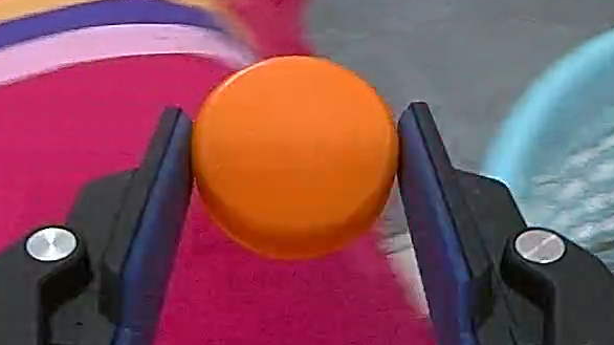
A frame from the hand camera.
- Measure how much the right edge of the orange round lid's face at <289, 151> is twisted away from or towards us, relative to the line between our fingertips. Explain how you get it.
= Normal (right, down, forward): [0.07, -0.35, -0.94]
Line between the fingertips: [1.00, 0.00, 0.04]
Result: Away from us by 2 degrees
